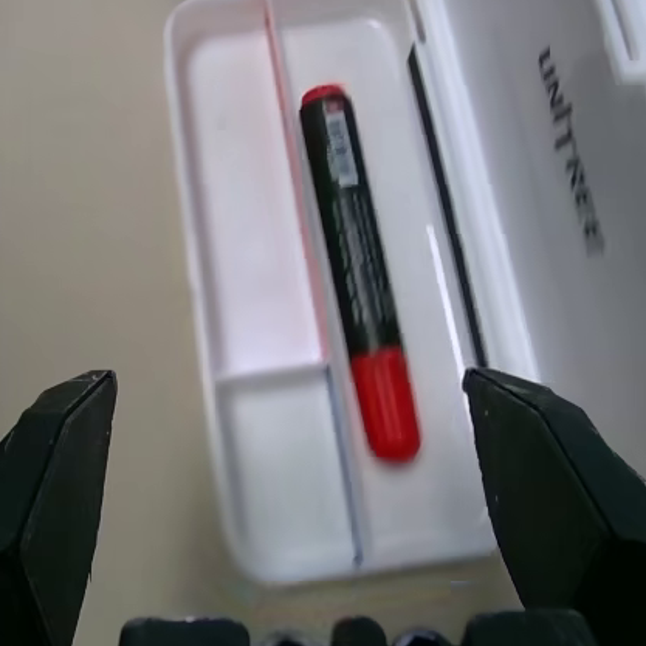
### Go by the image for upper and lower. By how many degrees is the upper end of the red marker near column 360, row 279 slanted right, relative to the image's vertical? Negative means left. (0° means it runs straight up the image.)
-11

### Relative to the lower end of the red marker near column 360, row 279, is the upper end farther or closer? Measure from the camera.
Farther

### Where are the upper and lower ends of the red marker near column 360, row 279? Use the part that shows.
column 321, row 86 and column 397, row 463

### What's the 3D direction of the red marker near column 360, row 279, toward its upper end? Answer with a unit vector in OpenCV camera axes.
[-0.18, -0.95, 0.24]

